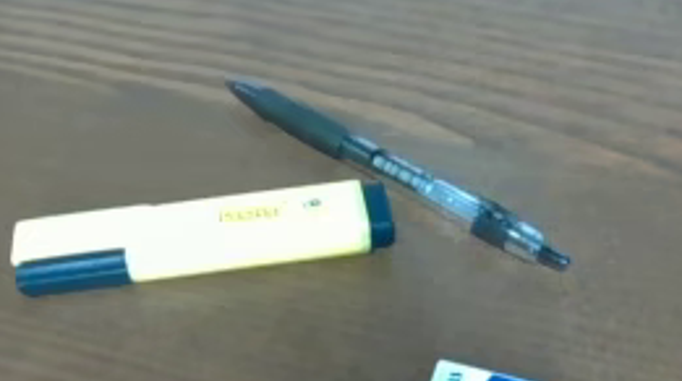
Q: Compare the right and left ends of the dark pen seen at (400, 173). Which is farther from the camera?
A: left
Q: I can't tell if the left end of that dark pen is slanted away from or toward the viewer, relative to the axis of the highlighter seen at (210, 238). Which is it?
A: away
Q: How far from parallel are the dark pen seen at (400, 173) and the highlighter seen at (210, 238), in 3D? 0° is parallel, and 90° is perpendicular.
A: 48°
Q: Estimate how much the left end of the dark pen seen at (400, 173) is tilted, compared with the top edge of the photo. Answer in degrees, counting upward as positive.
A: 28
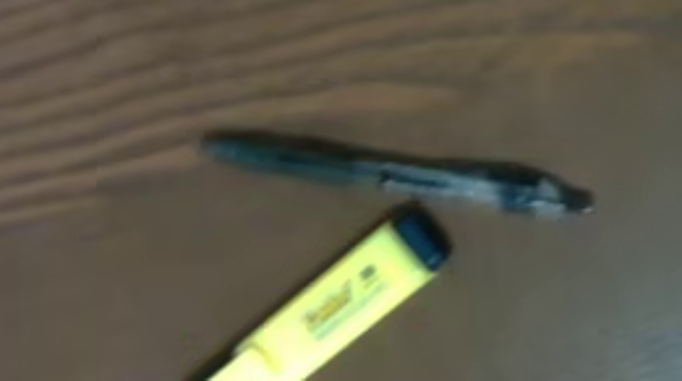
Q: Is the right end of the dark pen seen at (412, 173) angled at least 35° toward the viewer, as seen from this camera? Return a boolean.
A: false
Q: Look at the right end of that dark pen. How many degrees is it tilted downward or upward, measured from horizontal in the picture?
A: 8° down
